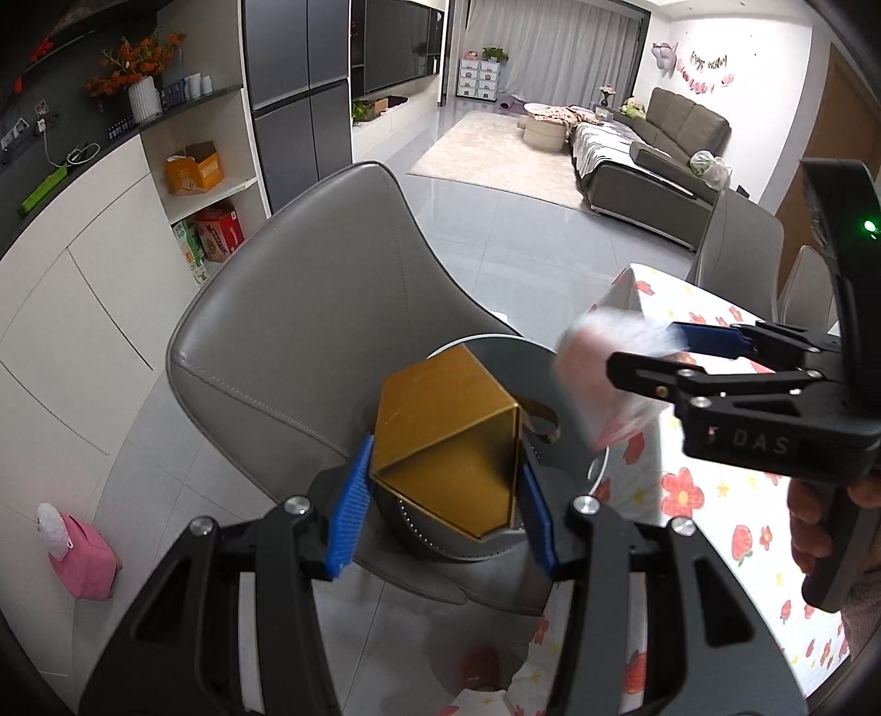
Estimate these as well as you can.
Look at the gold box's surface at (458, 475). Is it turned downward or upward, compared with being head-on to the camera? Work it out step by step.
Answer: Normal (right, down, forward): x=0.18, y=0.23, z=-0.96
Result: Downward
